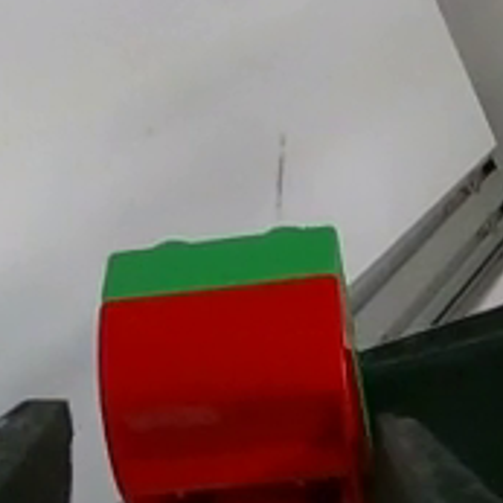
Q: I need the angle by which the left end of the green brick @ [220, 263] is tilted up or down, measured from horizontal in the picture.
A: 8 degrees down.
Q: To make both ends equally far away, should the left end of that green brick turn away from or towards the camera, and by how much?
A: Turn it 5 degrees towards the camera.
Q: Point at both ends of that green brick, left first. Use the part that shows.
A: [103, 279] and [337, 246]
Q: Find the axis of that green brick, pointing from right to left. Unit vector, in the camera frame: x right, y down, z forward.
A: x=-0.99, y=0.14, z=0.06
